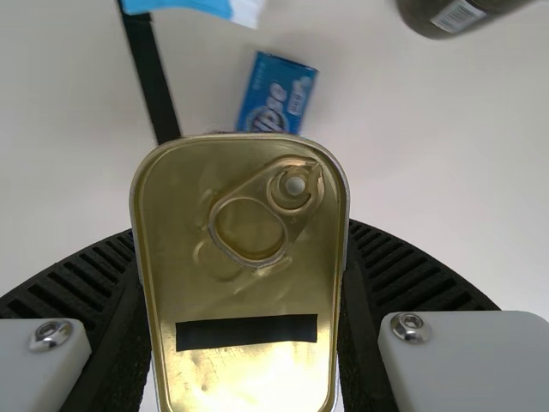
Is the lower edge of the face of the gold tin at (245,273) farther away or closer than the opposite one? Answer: Farther away.
